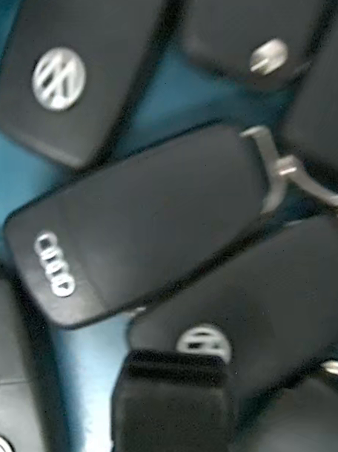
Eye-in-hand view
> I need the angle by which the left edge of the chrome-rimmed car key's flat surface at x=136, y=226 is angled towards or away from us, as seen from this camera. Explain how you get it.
Normal (right, down, forward): [-0.05, 0.05, -1.00]
Result: 6 deg away
